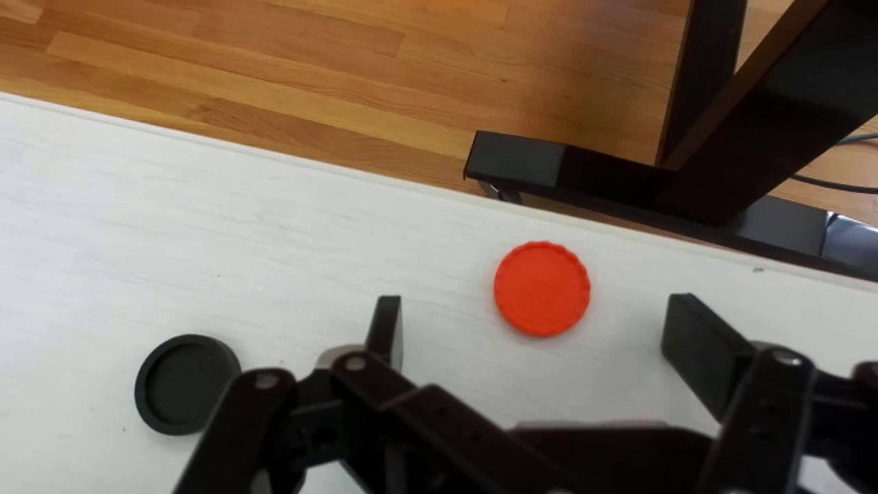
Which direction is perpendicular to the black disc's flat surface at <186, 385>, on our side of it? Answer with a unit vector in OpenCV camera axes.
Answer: [-0.05, -0.30, -0.95]
